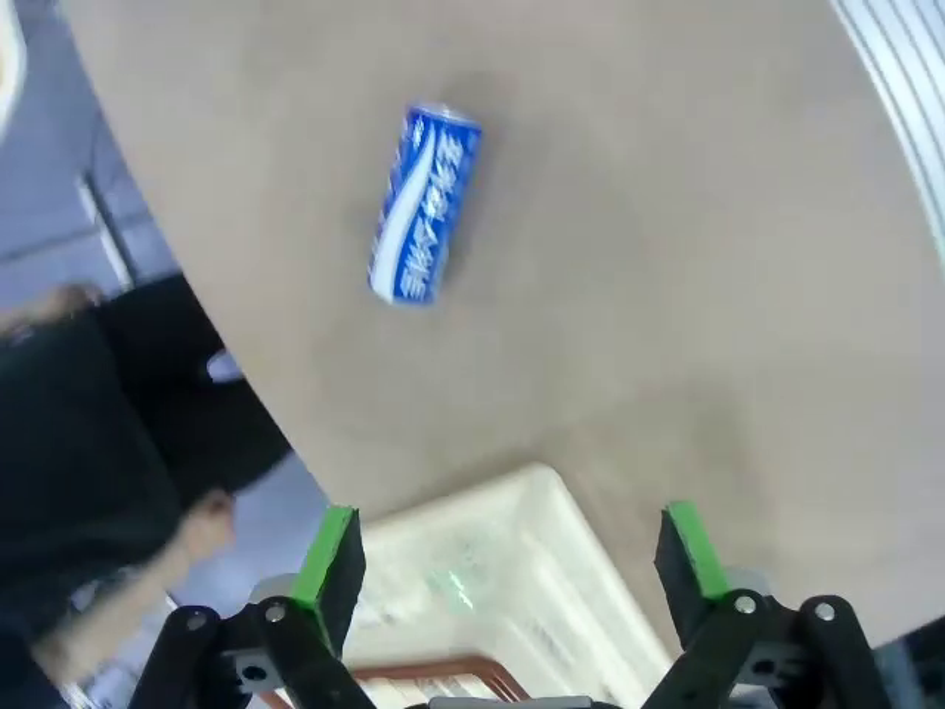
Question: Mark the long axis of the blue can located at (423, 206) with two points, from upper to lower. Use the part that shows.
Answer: (451, 108) and (397, 304)

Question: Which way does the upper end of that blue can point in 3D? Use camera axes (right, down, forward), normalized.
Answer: [0.29, -0.87, -0.40]

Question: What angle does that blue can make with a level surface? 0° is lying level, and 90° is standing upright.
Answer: 2°

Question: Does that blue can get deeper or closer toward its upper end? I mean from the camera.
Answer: closer

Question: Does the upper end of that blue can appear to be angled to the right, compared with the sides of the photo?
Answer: yep

